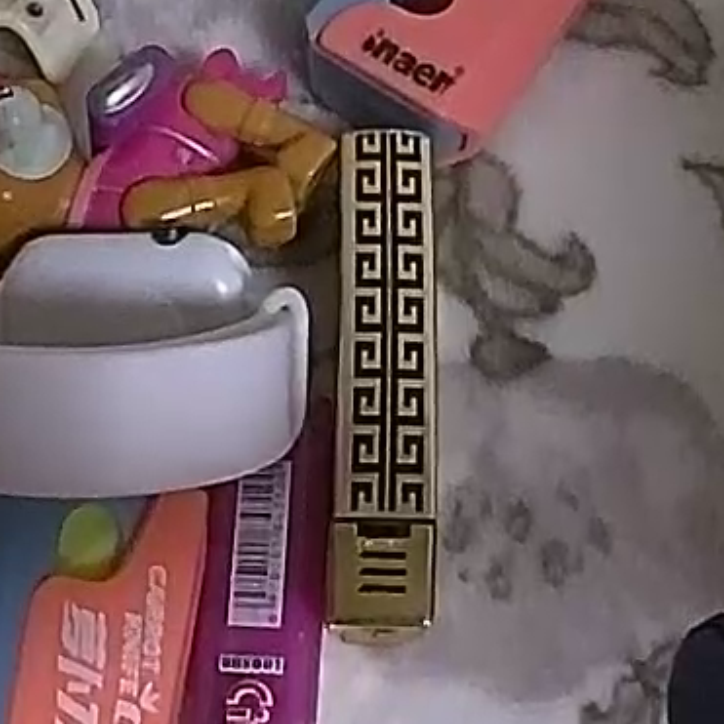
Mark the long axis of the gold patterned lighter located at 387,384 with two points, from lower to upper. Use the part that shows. 381,641 and 385,127
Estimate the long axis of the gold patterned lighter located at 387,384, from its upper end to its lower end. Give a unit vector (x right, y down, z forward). x=-0.01, y=0.96, z=-0.29
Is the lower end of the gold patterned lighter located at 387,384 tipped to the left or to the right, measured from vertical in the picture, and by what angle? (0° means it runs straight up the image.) 1 degree left
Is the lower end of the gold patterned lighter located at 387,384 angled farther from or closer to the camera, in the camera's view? closer
